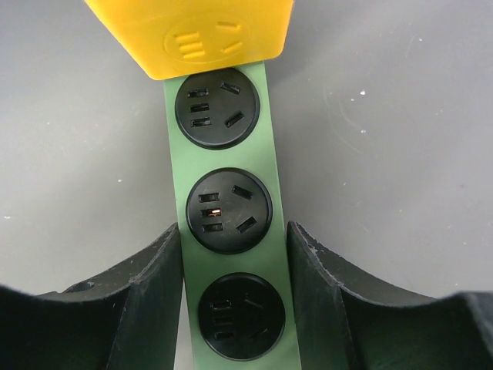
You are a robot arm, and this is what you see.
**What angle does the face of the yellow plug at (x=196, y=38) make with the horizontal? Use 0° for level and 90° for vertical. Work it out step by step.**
Normal (right, down, forward): (0.18, 0.98, -0.09)
Up: (0.02, -0.07, -1.00)
Result: 88 deg

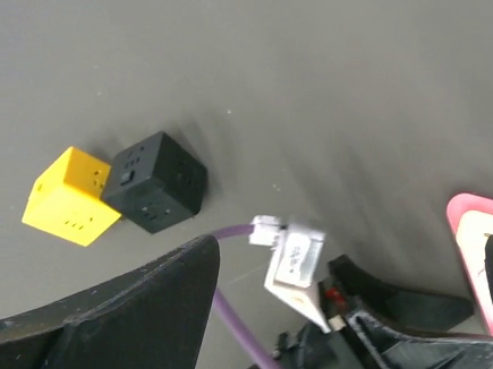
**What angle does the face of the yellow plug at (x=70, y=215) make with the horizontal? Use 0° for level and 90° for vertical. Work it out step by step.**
Normal (right, down, forward): (0.08, 0.64, -0.76)
Up: (-0.47, 0.07, -0.88)
Result: 48 deg

